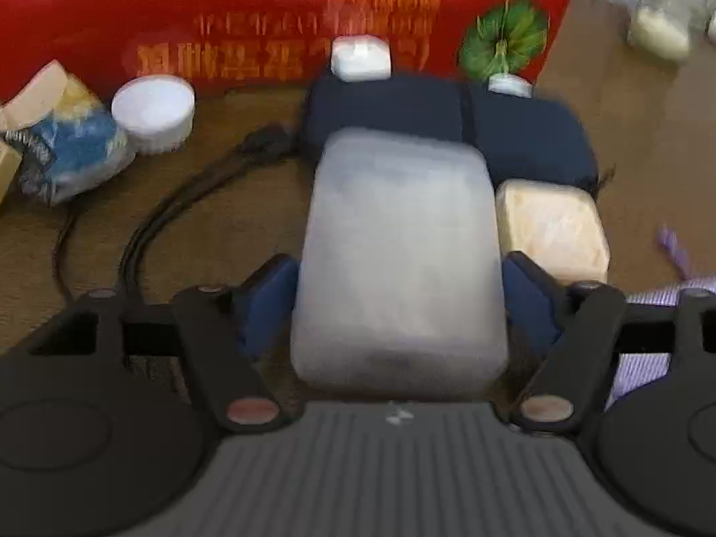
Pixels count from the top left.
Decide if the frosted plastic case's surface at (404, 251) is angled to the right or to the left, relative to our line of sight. Right
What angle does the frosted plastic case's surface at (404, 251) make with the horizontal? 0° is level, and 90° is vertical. 2°
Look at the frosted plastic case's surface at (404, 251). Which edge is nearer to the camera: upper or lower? Lower
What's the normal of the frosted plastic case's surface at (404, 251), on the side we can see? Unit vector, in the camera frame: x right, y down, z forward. (0.10, -0.56, -0.83)
